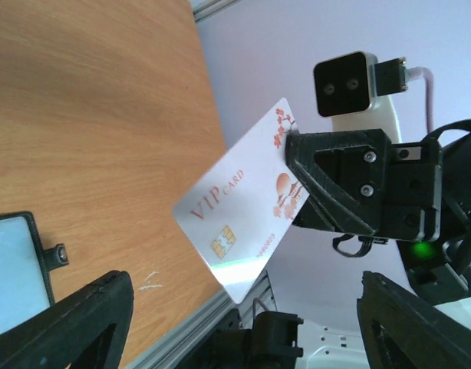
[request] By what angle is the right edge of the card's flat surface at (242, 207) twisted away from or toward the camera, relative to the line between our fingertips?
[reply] 49 degrees away
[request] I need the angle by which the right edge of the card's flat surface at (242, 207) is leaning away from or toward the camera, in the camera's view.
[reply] 49 degrees away
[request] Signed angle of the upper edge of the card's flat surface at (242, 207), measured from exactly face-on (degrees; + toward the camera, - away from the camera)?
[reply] -1
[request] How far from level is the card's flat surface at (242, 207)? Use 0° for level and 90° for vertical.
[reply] 21 degrees
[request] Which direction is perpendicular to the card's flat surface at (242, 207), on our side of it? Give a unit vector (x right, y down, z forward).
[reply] x=0.73, y=-0.06, z=-0.68
